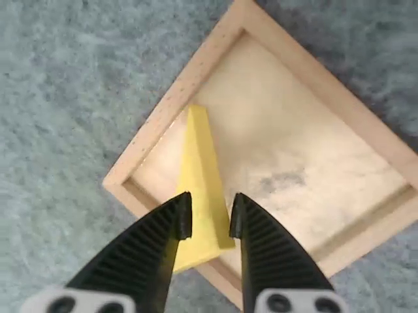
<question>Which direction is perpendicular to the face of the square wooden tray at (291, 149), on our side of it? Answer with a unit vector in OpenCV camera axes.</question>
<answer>[-0.30, 0.33, -0.90]</answer>
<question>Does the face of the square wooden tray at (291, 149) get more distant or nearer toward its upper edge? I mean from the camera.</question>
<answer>Nearer.</answer>
